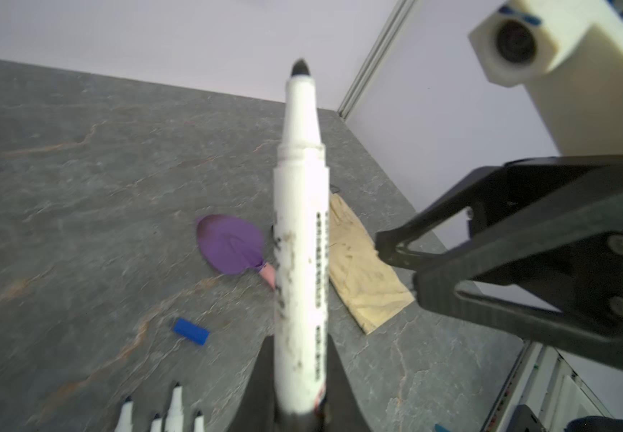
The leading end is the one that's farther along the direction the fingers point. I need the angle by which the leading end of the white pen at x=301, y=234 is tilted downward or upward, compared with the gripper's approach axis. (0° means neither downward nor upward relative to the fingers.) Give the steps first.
Ends: upper x=301, y=59; lower x=301, y=431
Axis, lower to upper (right, down, forward): (0.00, -1.00, -0.08)
Fingers: (-0.08, -0.46, 0.88)
Result: 67 degrees up.
